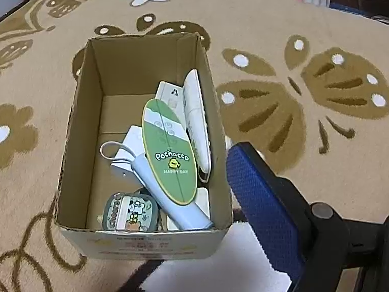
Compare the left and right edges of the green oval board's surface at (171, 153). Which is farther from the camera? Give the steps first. Normal (right, down, forward): [0.39, -0.63, -0.68]
Result: right
